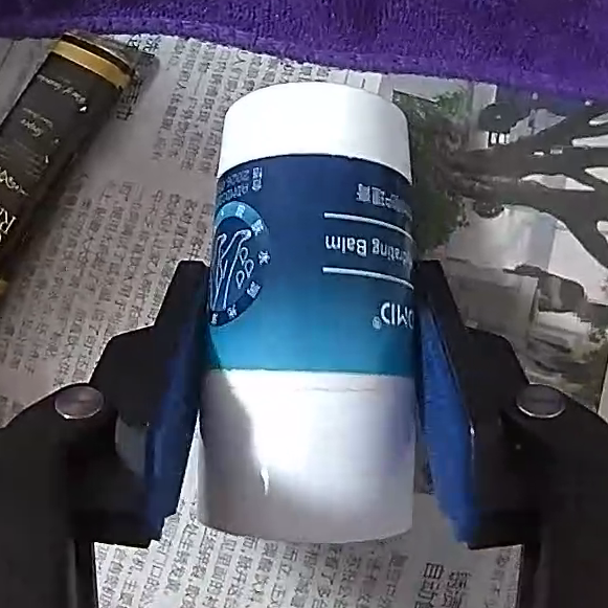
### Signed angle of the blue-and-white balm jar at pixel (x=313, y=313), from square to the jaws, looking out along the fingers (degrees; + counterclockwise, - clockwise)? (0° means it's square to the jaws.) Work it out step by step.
Ends: upper (x=313, y=82); lower (x=314, y=542)
Axis, lower to upper (right, down, forward): [0.00, -0.99, 0.16]
Fingers: [0.01, -0.52, 0.85]
Result: 0

